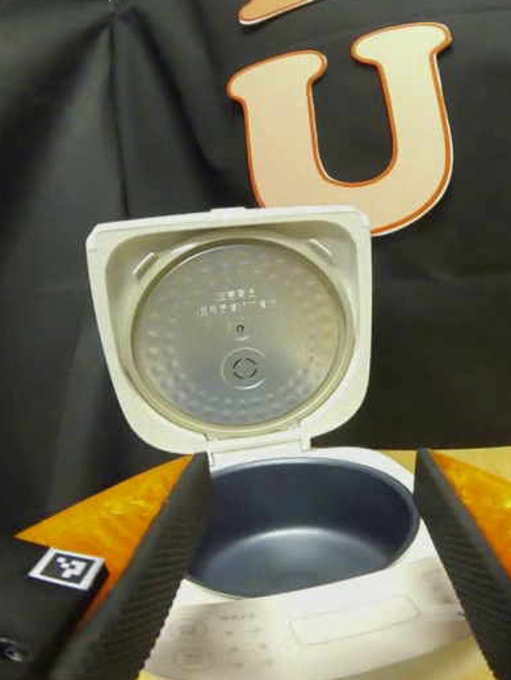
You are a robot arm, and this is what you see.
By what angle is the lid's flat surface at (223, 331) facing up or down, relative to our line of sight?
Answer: Down by 18 deg.
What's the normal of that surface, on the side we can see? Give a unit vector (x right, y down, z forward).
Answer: [0.19, 0.33, -0.92]
